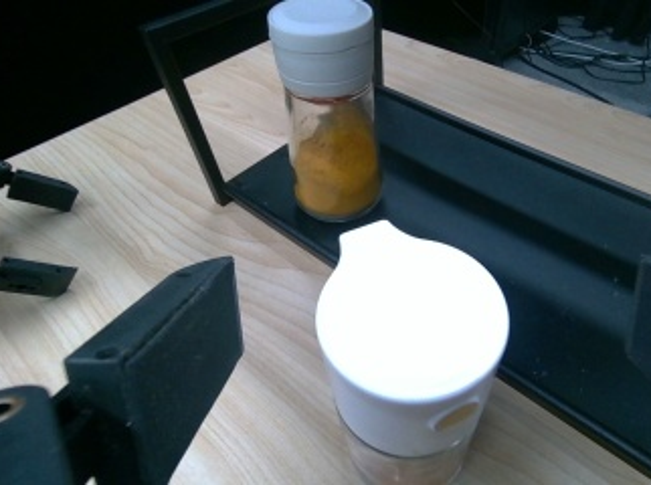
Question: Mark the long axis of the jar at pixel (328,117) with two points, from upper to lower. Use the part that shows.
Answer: (319,0) and (336,220)

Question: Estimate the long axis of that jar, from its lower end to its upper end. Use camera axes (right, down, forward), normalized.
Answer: x=-0.08, y=-0.67, z=-0.74

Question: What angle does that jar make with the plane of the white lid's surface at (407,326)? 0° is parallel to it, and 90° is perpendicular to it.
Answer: 87 degrees

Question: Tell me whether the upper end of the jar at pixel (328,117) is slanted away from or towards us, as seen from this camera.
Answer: towards us

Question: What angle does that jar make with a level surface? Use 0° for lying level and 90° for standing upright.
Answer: 88 degrees

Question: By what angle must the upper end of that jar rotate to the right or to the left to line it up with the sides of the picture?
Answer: turn it to the right by 5 degrees

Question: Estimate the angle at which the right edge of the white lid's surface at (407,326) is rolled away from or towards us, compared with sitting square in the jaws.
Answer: towards us by 2 degrees

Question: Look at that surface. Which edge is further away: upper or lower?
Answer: the upper edge

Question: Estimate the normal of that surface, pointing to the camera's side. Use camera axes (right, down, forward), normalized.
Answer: x=-0.14, y=-0.66, z=-0.74

